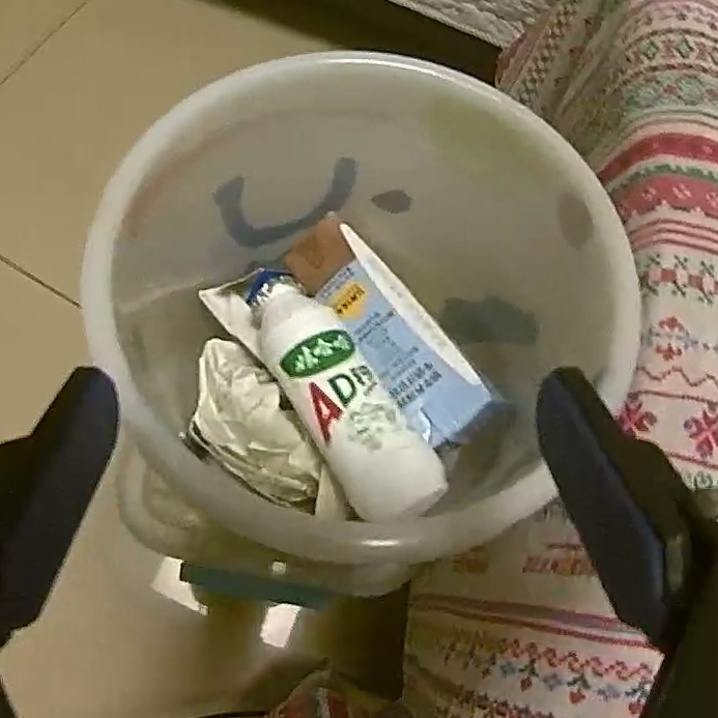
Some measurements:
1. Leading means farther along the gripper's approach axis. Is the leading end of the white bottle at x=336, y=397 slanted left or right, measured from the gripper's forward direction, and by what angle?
Left by 32°.
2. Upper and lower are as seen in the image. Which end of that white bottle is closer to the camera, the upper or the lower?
Lower.
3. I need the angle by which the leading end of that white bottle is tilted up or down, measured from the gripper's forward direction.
Up by 29°.
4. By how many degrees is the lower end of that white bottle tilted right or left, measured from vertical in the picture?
Right by 33°.
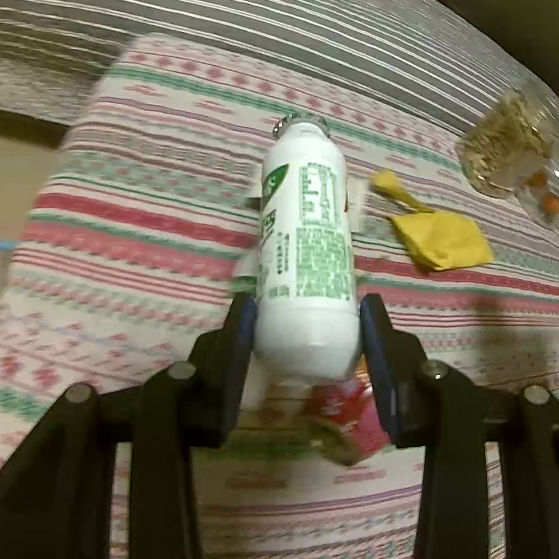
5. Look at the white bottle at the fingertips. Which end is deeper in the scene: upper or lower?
Upper.
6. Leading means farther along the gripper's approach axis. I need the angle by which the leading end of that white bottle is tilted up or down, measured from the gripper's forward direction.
Up by 43°.
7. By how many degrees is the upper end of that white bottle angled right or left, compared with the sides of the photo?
Left by 1°.
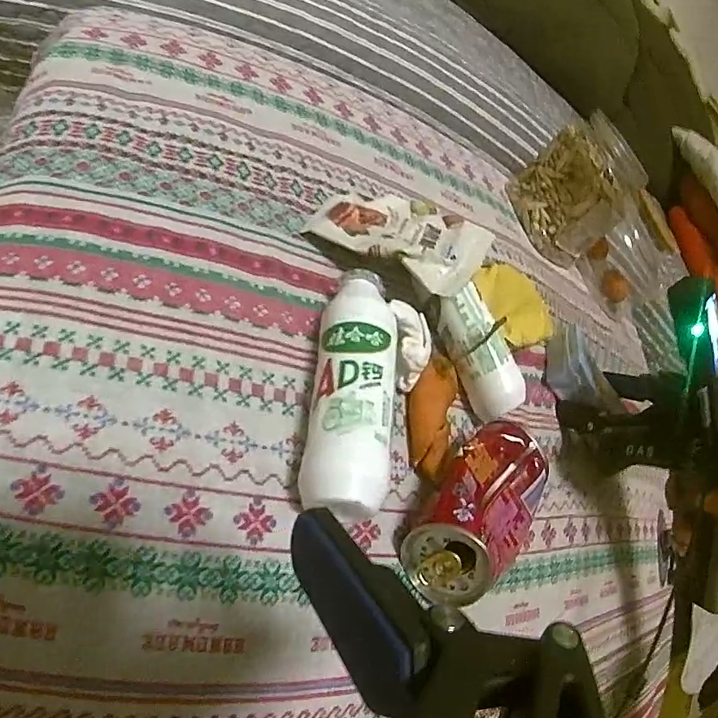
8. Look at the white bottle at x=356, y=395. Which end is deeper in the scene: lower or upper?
Upper.
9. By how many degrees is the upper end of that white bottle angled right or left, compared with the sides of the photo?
Right by 6°.
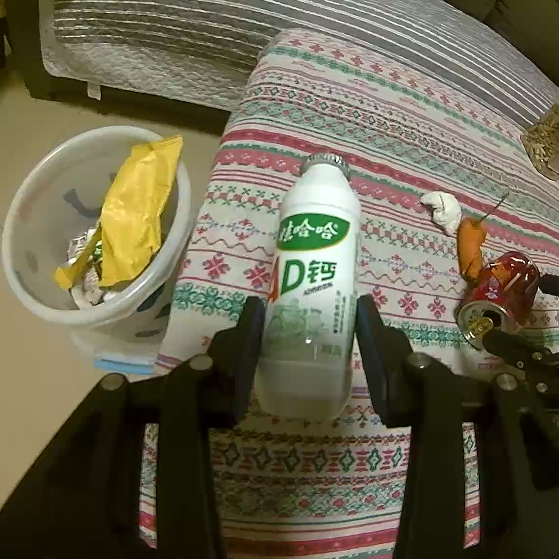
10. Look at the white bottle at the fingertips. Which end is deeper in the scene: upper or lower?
Upper.
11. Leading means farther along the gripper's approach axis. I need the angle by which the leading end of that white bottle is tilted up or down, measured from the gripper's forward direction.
Up by 51°.
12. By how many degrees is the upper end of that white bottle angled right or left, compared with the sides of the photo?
Right by 5°.
